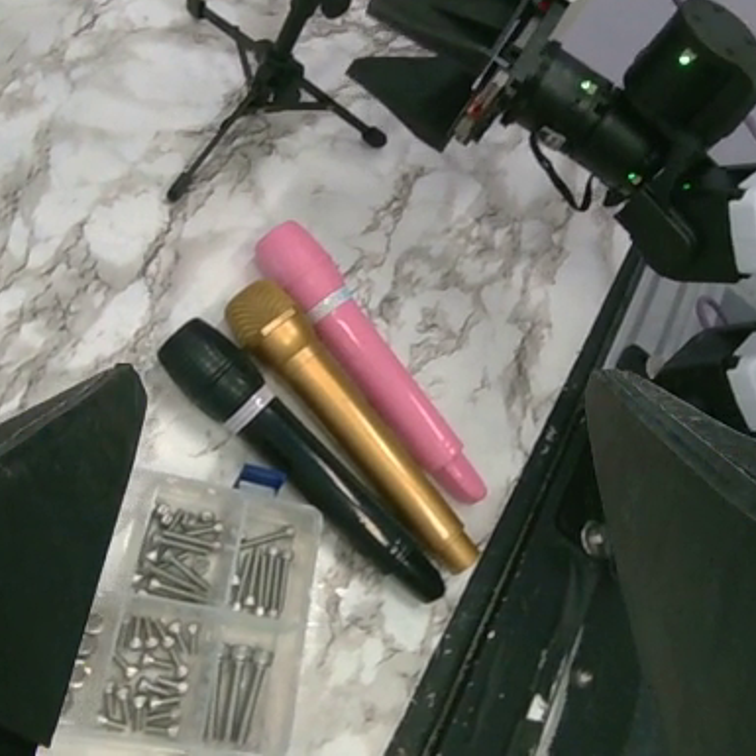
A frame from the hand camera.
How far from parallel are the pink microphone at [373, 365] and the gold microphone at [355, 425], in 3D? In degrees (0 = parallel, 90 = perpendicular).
4 degrees
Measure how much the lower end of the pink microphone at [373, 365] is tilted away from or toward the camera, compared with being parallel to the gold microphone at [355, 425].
2 degrees toward the camera
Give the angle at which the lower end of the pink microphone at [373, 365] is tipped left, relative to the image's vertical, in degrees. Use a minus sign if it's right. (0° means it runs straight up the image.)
-36
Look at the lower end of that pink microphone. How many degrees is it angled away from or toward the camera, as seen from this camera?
3 degrees away from the camera
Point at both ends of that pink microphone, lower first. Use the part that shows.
[474, 503] and [274, 229]
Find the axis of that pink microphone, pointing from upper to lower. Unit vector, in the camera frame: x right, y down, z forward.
x=0.59, y=0.80, z=0.07
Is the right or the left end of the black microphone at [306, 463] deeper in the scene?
The right end
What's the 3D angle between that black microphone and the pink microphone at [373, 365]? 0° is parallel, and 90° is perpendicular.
10 degrees
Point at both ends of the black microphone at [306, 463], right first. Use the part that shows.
[442, 594] and [174, 334]
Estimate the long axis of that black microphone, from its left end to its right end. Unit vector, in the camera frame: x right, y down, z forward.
x=0.70, y=0.70, z=0.17
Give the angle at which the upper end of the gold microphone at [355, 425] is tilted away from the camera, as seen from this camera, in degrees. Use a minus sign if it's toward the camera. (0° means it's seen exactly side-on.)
-7
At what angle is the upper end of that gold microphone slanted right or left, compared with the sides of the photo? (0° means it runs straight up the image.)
40 degrees left
